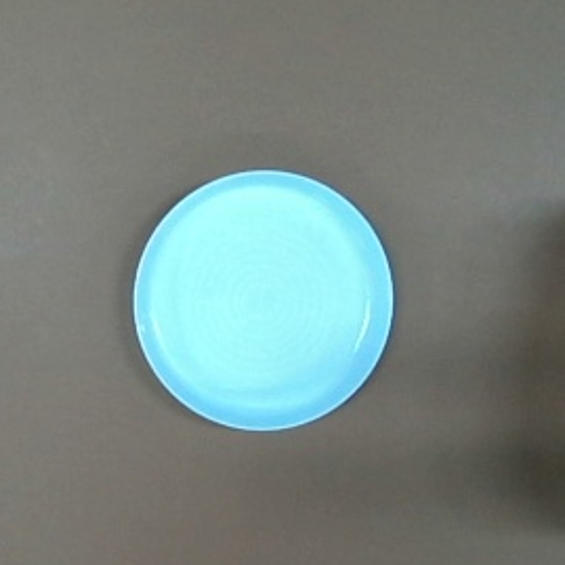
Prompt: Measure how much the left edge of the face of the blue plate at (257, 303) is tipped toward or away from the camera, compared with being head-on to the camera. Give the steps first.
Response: Normal (right, down, forward): (0.12, 0.01, -0.99)
Result: 5° toward the camera.

